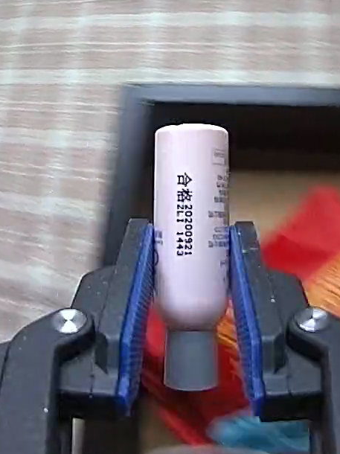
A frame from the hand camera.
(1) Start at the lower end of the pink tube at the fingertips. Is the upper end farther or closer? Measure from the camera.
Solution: Closer
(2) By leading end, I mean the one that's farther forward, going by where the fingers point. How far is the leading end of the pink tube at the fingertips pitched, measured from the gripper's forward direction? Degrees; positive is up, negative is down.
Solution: 68
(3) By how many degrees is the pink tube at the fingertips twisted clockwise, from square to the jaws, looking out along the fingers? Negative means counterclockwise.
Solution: 1
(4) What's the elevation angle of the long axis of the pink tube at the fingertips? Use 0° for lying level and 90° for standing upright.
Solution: 16 degrees
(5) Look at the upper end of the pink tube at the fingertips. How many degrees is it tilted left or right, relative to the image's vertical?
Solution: Right by 1 degree
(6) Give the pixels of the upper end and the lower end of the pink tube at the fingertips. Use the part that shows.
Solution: [193, 123] and [189, 391]
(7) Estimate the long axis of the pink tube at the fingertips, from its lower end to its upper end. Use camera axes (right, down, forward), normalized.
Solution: [0.01, -0.99, -0.12]
